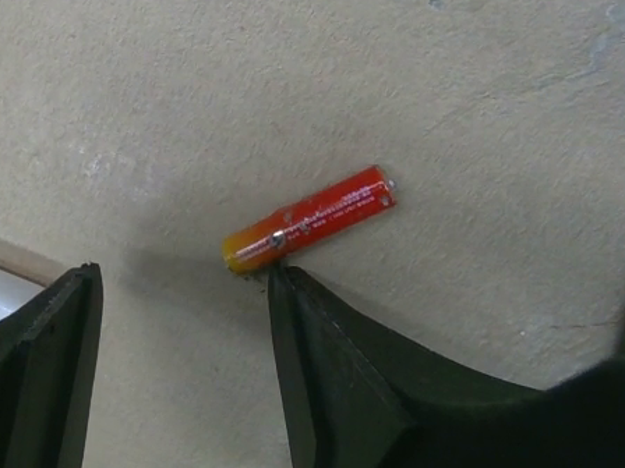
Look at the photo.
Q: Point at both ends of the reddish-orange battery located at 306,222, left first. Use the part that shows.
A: 225,260 and 390,183
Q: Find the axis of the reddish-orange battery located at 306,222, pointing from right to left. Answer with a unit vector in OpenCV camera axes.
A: x=-0.88, y=0.41, z=0.23
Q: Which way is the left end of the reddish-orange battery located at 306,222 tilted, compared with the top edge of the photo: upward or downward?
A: down
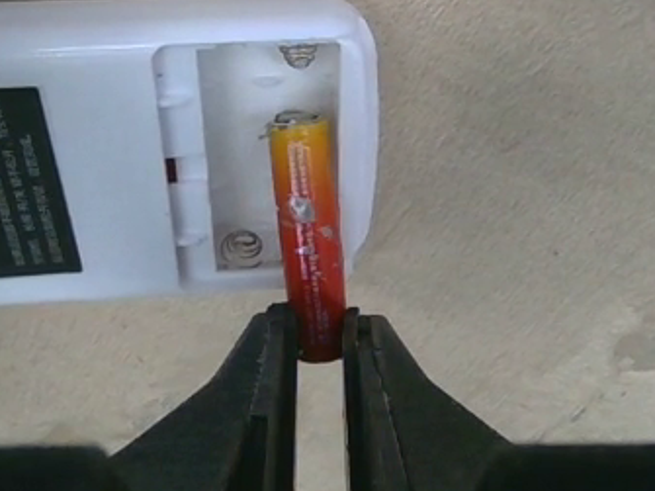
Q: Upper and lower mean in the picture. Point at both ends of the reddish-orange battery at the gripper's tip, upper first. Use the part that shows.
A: 292,111 and 328,361
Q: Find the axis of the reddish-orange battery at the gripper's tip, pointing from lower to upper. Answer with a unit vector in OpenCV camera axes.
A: x=-0.13, y=-0.95, z=-0.27
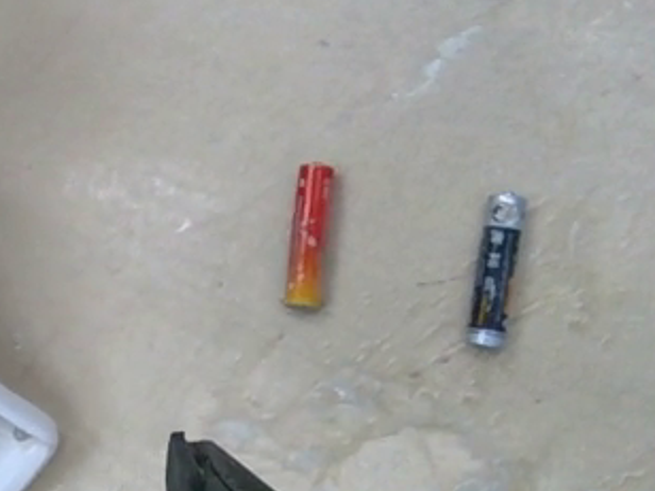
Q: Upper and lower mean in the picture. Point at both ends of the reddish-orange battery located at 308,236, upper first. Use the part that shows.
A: 315,163 and 302,308
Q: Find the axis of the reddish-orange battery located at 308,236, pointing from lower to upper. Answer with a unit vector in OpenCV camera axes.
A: x=0.09, y=-0.99, z=0.10
